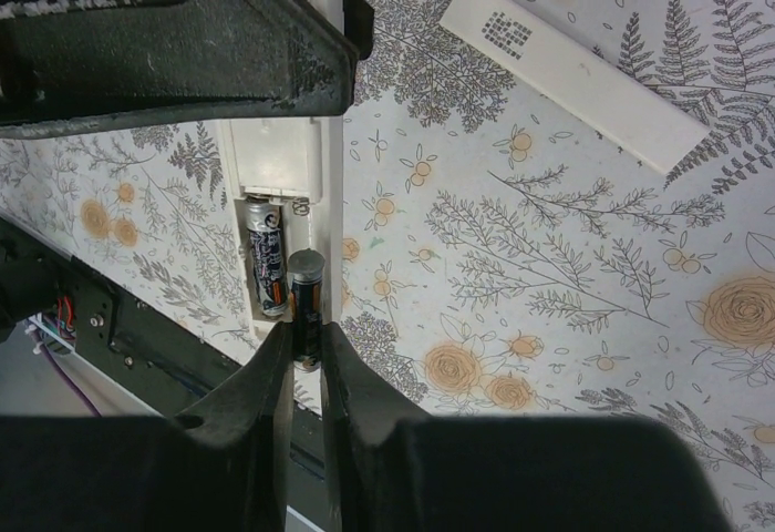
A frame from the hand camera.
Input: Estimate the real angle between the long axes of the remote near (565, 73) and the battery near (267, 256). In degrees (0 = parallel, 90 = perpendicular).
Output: 67°
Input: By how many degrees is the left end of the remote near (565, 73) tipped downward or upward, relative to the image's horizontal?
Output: Upward by 32°
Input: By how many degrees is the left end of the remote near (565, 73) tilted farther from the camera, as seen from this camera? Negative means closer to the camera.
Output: 0
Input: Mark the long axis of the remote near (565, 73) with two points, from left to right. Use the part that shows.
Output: (451, 3) and (690, 150)
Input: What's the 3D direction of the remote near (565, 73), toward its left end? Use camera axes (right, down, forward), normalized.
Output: [-0.80, -0.60, 0.05]
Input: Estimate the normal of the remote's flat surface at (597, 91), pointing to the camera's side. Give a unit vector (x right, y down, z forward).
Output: [-0.31, 0.34, -0.89]
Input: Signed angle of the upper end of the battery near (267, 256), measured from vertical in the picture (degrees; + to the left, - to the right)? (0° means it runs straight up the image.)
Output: 5
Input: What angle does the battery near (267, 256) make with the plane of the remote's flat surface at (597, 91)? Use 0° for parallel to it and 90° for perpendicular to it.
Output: 13°
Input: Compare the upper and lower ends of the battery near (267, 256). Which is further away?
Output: The lower end
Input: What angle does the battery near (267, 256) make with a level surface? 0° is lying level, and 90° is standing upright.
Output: 15°
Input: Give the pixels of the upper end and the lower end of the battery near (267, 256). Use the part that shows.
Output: (262, 195) and (273, 317)
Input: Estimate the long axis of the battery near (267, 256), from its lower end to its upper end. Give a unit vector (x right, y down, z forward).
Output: [0.07, -0.80, -0.59]
